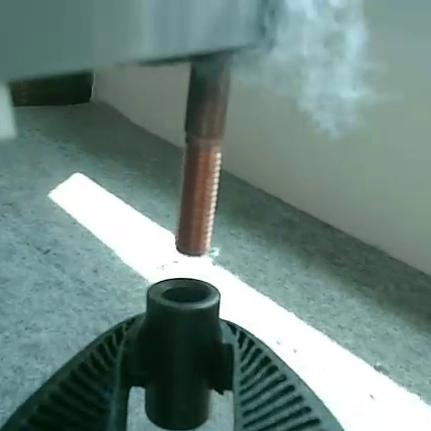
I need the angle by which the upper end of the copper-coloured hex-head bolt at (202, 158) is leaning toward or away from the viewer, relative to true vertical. 3° away
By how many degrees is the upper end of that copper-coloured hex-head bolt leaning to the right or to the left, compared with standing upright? 5° left
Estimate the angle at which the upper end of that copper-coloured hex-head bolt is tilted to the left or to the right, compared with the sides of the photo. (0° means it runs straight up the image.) 6° right
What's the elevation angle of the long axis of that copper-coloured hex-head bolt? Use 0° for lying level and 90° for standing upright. 84°
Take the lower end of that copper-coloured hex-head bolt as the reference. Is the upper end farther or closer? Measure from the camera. closer
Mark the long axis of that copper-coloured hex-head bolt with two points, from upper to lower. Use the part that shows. (213, 52) and (192, 255)
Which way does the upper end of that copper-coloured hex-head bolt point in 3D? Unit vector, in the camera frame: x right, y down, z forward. (0.11, -0.91, -0.40)
